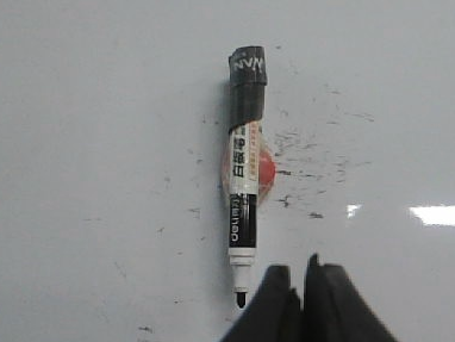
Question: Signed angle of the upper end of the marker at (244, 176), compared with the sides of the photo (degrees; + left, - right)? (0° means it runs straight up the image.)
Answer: -2

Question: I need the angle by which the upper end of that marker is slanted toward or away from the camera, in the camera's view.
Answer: 6 degrees away

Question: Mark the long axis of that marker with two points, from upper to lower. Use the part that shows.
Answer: (248, 46) and (240, 306)

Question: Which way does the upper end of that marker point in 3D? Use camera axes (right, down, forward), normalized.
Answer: [0.03, -0.99, 0.11]

